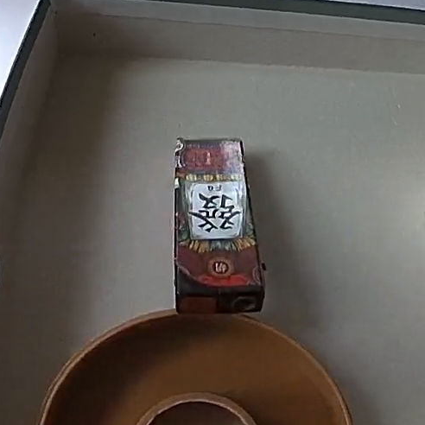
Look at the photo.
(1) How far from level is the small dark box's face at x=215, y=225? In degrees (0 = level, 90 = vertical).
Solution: 7 deg
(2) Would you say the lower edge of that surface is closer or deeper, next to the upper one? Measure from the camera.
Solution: closer
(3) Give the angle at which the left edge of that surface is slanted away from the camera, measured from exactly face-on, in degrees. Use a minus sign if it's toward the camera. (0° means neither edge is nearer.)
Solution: -2
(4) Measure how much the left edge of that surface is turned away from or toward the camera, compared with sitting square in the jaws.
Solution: toward by 1 deg
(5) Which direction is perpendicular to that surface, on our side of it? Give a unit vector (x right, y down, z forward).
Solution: [0.02, -0.58, -0.82]
